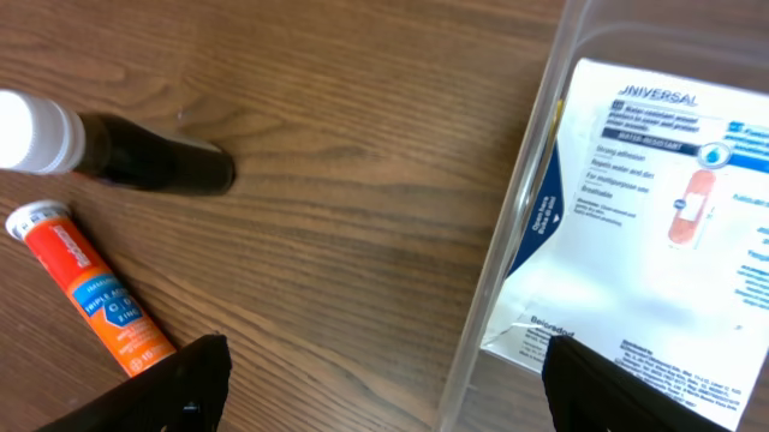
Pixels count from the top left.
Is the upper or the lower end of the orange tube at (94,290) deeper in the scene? Upper
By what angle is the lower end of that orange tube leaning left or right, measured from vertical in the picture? 37° right
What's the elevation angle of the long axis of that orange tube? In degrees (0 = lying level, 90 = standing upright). 1°
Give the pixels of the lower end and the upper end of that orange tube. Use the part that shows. (153,368) and (28,204)
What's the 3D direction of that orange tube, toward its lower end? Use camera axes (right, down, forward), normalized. x=0.69, y=0.70, z=-0.16
